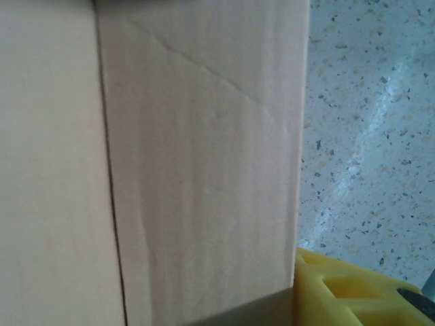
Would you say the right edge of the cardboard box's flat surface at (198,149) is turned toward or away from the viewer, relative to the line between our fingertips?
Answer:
away from the viewer
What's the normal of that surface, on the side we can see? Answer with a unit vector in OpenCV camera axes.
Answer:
[0.19, 0.17, -0.97]
